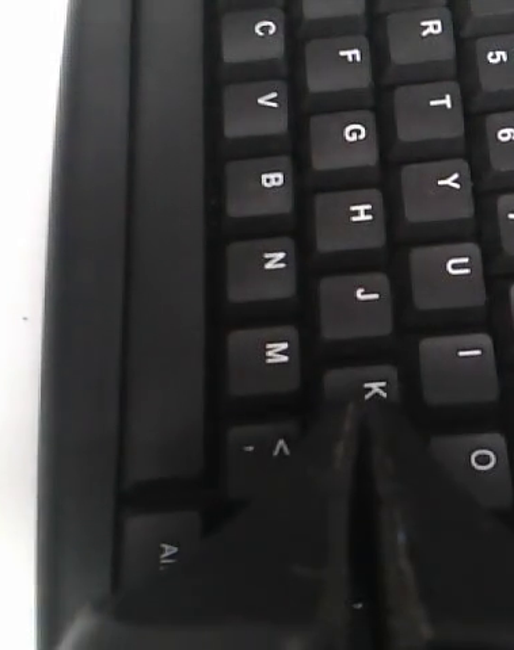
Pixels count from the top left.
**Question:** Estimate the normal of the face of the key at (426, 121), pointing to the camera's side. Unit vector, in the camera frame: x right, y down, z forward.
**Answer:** (-0.21, -0.20, -0.96)

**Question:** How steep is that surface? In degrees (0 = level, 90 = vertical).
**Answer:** 3°

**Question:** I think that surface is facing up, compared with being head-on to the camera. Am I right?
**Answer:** yes

